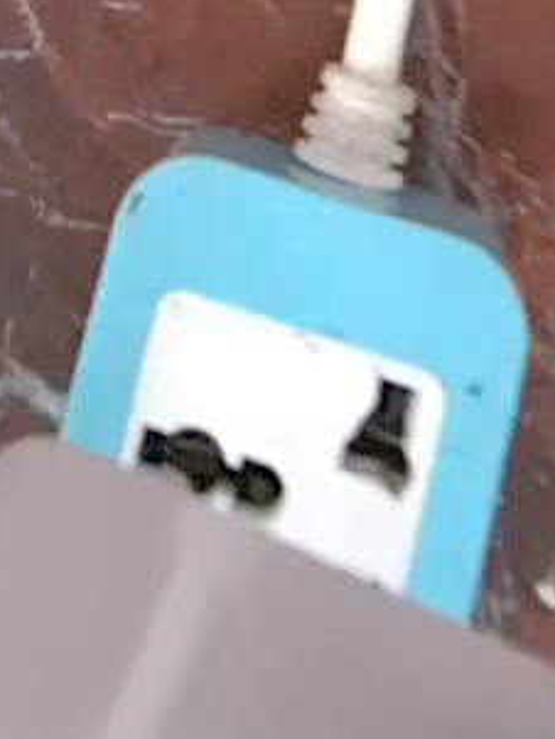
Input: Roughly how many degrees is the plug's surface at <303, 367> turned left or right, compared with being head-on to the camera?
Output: Left by 3°.
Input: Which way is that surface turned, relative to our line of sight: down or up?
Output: Down.
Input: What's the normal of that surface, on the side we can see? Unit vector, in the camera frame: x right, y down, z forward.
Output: (-0.07, 0.21, -0.97)
